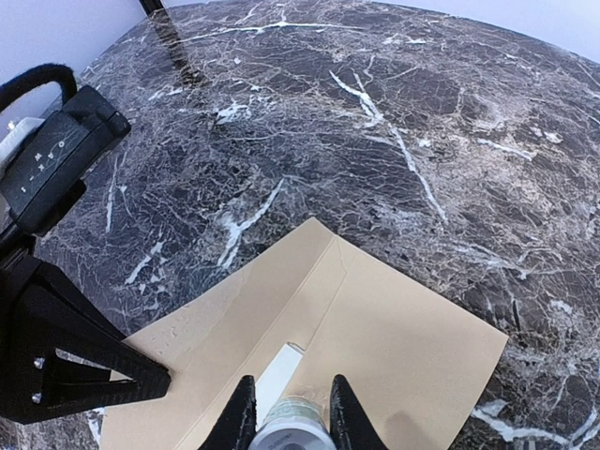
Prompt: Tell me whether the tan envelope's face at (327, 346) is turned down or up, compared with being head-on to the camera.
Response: Up

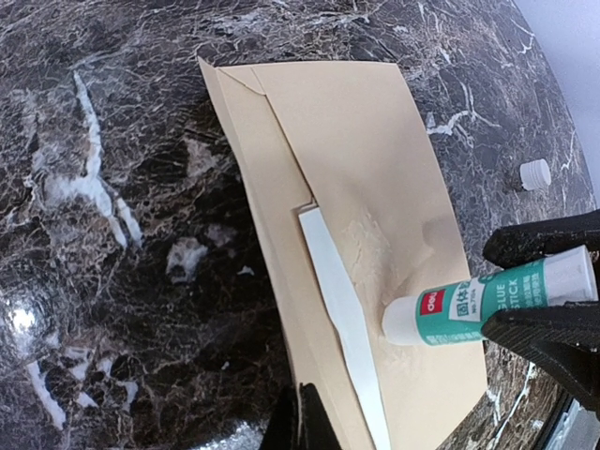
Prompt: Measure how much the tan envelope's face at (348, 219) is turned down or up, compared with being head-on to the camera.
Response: 11 degrees up

